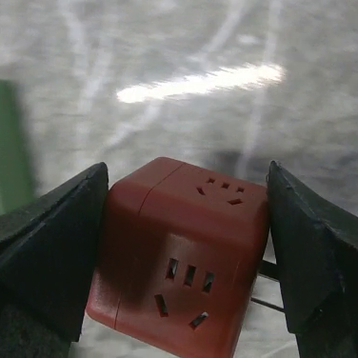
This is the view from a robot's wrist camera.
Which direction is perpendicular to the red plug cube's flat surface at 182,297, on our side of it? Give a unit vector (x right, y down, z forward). x=-0.34, y=0.11, z=-0.93
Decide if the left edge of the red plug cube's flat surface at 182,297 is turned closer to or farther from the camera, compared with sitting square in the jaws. Farther from the camera
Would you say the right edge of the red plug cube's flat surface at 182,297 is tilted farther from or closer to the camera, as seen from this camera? Closer to the camera
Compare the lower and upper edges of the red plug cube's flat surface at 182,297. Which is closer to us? The upper edge
